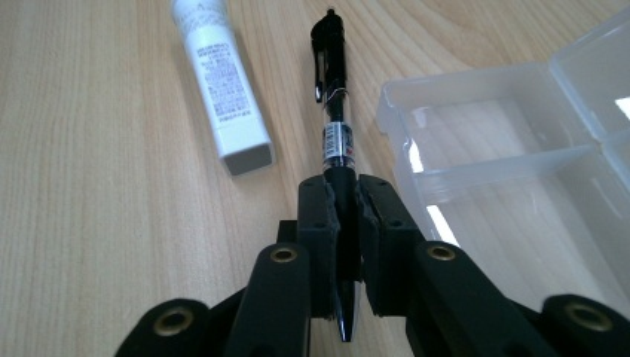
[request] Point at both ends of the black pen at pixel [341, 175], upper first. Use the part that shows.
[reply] [325, 10] and [357, 341]
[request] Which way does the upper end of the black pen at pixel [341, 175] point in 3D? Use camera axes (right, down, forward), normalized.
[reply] (-0.05, -0.90, 0.43)
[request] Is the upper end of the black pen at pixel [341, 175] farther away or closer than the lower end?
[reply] farther away
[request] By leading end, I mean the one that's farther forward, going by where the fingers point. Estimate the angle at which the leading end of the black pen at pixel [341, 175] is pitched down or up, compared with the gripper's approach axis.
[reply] up by 46 deg
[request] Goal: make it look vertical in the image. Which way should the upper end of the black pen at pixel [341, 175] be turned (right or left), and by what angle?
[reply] turn it right by 6 deg
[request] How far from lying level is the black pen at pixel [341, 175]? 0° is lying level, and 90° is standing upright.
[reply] 0 deg
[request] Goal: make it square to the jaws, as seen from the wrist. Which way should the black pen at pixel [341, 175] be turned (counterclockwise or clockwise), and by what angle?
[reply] turn it clockwise by 4 deg
